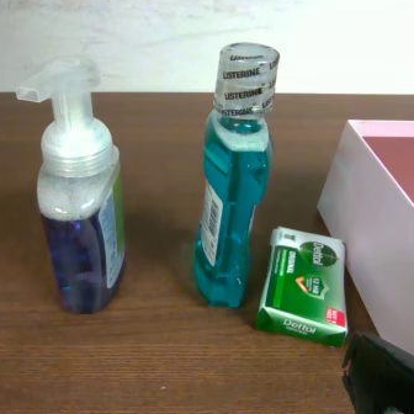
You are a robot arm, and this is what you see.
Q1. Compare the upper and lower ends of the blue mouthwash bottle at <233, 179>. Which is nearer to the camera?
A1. upper

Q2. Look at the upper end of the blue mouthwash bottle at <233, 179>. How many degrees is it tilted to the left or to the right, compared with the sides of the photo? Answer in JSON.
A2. {"direction": "right", "degrees": 8}

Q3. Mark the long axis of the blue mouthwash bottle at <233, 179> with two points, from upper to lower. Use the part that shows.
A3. <252, 43> and <215, 305>

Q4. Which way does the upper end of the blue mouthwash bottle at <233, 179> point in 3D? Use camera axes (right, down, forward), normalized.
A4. (0.09, -0.85, -0.52)

